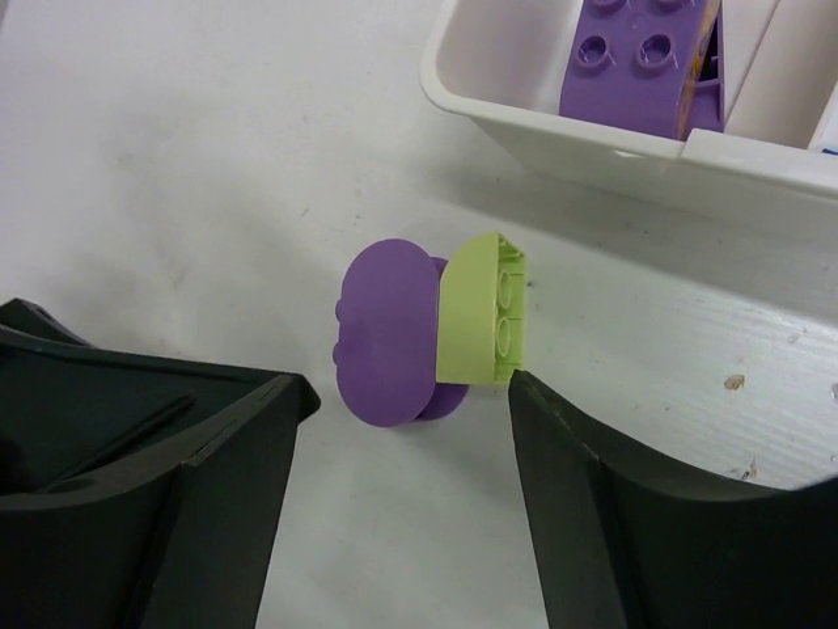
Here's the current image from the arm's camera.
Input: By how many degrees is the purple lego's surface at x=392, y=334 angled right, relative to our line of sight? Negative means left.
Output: -30
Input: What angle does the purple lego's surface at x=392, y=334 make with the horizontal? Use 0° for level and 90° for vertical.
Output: 1 degree
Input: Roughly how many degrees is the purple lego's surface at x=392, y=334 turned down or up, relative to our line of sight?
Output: Up by 4 degrees
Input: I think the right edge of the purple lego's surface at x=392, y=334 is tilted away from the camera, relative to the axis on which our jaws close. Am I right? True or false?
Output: False
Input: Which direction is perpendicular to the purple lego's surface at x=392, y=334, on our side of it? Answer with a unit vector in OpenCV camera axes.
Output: (-0.46, -0.09, -0.89)
